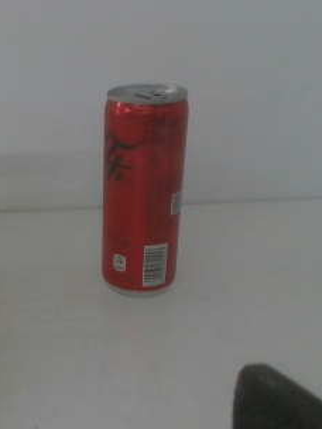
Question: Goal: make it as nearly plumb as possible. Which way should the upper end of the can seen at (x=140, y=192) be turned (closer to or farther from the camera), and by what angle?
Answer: Turn it farther from the camera by 6 deg

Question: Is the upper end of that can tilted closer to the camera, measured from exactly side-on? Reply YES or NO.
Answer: YES

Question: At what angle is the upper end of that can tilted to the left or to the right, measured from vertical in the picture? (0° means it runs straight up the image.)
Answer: 0 deg

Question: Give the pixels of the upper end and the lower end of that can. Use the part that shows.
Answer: (x=141, y=84) and (x=140, y=295)

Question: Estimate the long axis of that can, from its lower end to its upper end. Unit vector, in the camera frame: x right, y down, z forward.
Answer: x=0.02, y=-0.87, z=-0.50

